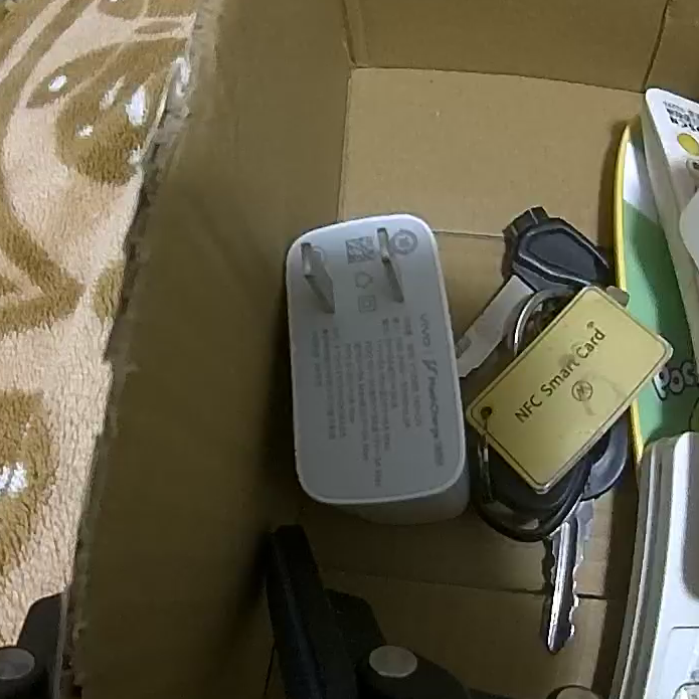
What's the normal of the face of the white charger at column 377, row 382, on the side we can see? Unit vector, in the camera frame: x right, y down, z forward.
[-0.23, -0.31, -0.92]

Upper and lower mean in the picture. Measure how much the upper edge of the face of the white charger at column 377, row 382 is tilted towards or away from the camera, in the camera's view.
15° away

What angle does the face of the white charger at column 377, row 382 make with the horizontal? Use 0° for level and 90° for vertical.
8°

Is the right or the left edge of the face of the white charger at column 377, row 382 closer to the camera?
Right

